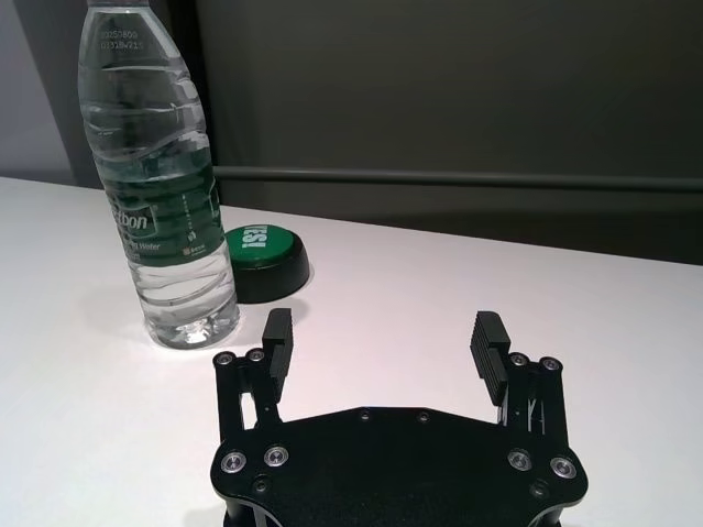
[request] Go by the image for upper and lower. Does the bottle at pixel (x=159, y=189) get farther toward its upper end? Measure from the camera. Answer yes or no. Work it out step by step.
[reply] Ends: upper (x=117, y=0); lower (x=195, y=347)
Axis, lower to upper (right, down, forward): (-0.01, -0.88, -0.47)
Result: No.
